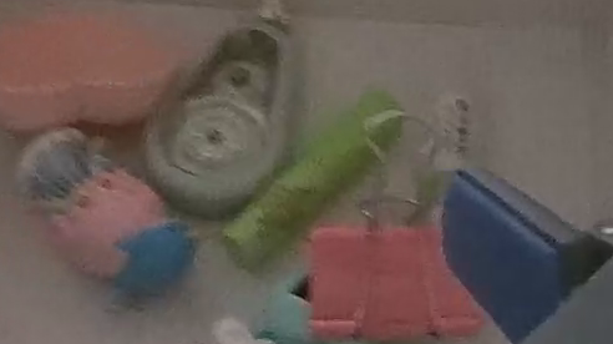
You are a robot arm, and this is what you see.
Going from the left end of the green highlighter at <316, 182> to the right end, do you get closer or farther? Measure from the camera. farther
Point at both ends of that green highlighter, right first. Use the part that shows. <396, 103> and <235, 259>
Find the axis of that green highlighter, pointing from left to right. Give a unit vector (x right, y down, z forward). (0.66, -0.63, 0.41)
